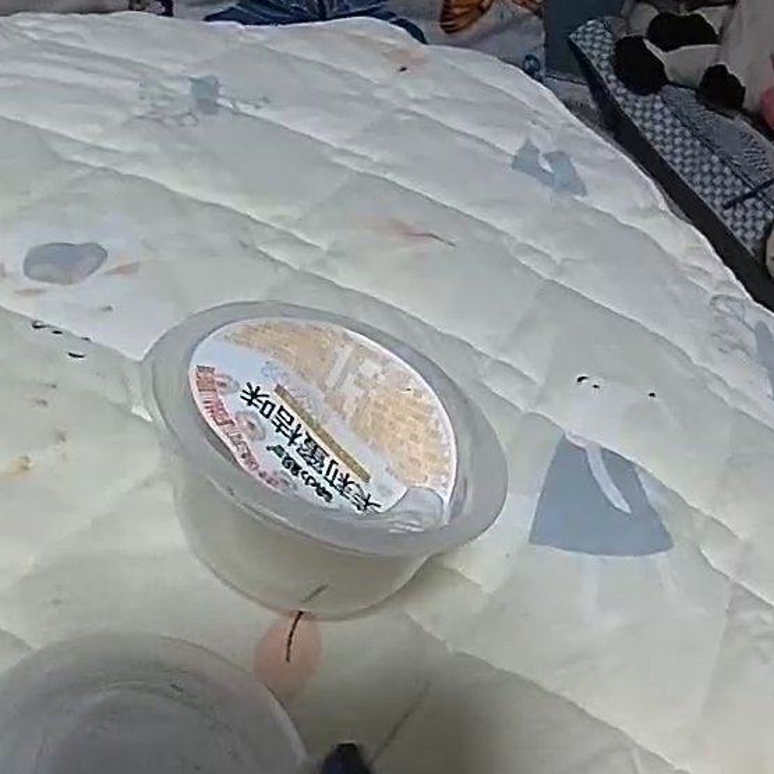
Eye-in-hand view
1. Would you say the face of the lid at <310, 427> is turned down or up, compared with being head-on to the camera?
Up
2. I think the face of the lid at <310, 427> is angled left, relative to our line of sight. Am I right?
No
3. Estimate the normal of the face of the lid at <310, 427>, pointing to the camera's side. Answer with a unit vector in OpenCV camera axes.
[0.53, -0.65, -0.55]
